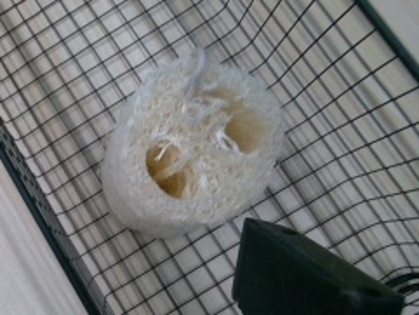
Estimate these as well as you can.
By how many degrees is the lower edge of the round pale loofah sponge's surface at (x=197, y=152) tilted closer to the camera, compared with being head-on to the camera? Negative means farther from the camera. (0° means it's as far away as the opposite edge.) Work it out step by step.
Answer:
Normal (right, down, forward): (0.36, 0.00, -0.93)
Result: 1
